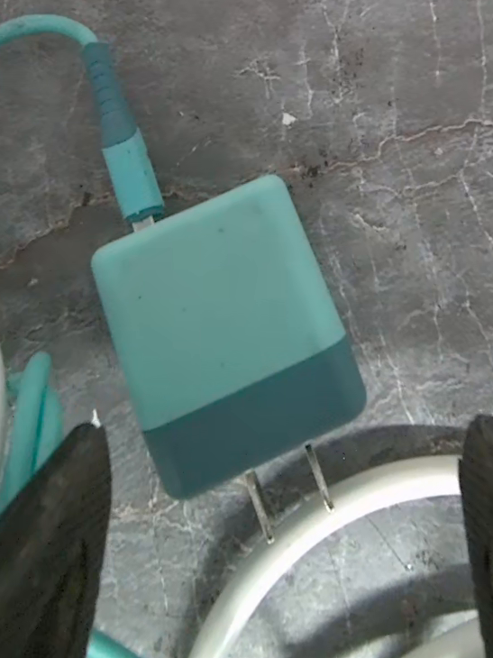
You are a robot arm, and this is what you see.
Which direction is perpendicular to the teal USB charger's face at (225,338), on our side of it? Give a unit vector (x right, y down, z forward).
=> x=0.00, y=0.17, z=-0.99
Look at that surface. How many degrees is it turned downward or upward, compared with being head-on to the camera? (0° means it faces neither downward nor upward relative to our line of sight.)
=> Down by 10 degrees
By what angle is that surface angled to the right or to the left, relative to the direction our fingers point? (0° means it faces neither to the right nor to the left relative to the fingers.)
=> Right by 4 degrees
